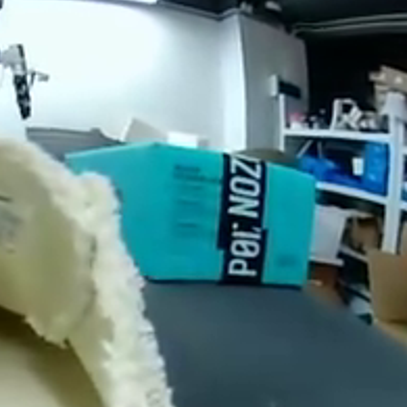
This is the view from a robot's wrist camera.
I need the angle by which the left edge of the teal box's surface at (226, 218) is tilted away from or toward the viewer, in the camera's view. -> toward by 34 degrees
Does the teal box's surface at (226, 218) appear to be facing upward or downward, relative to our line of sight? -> down
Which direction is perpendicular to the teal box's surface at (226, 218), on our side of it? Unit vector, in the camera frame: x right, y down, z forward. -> [0.51, 0.09, -0.85]
